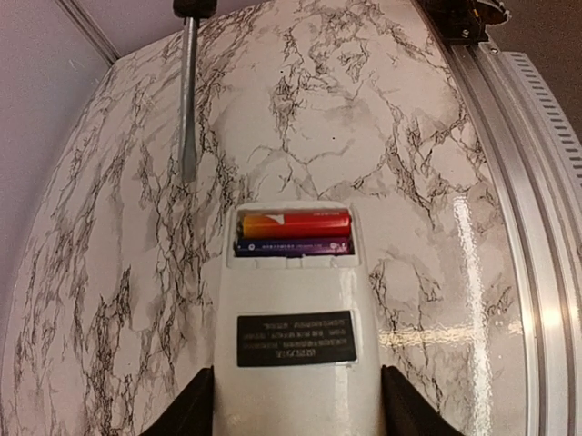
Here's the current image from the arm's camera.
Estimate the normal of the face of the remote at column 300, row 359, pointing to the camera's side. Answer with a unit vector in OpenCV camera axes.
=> x=0.00, y=-0.61, z=-0.79
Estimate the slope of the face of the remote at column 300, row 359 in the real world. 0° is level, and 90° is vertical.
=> 20 degrees.
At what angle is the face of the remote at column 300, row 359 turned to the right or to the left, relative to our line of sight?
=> To the right by 2 degrees.
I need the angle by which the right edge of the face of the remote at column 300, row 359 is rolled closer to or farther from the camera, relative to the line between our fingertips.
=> Farther from the camera by 2 degrees.
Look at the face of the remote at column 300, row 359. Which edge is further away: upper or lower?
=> The upper edge.
